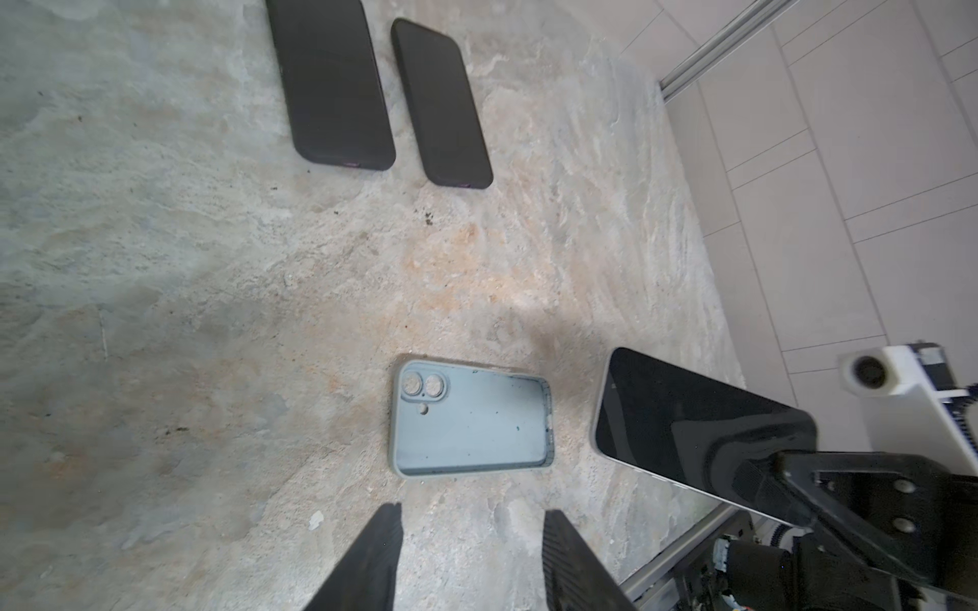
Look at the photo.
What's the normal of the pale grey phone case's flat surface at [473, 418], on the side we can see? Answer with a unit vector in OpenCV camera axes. [0.60, -0.30, -0.74]
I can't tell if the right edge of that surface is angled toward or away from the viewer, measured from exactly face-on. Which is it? away
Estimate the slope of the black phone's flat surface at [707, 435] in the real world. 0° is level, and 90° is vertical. 31 degrees
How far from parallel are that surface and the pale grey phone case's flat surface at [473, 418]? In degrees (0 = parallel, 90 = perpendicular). 32 degrees
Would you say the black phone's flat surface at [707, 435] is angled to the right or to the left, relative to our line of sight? right
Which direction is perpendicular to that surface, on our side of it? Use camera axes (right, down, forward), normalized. [0.10, -0.26, -0.96]
